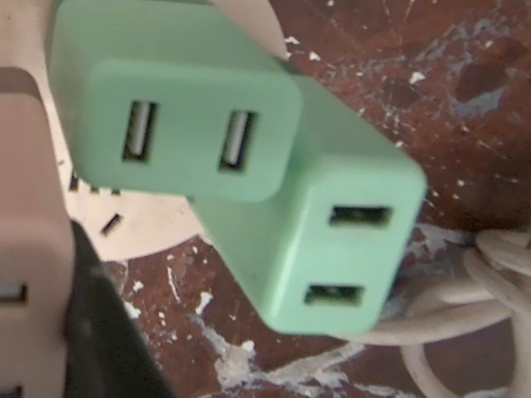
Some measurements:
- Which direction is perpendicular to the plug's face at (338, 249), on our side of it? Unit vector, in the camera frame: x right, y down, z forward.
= (0.43, 0.61, -0.67)
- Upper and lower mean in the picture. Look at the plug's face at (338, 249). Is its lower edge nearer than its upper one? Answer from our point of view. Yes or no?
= no
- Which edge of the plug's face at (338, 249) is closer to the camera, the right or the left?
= left
